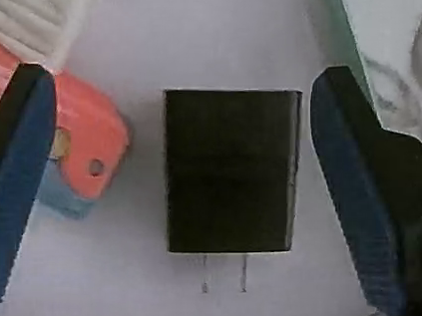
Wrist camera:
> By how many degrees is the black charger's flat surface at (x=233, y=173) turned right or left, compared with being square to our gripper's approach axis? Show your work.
Normal (right, down, forward): [0.03, 0.10, -0.99]
Fingers: [-0.05, -0.61, 0.79]
Result: 2° left.
